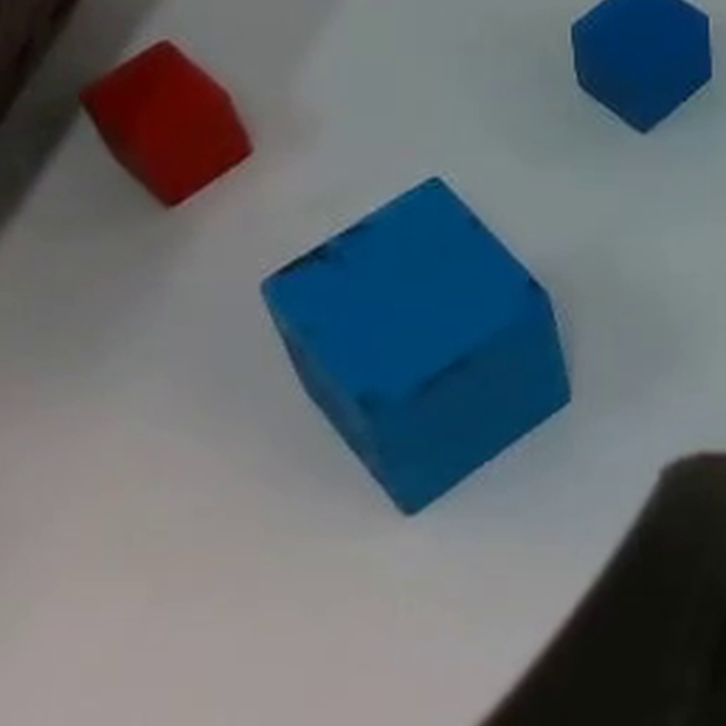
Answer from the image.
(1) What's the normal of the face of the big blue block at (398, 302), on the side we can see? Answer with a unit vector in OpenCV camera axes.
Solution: [-0.22, -0.53, -0.82]
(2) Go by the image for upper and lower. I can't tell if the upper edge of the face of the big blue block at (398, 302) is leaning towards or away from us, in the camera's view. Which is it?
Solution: Away.
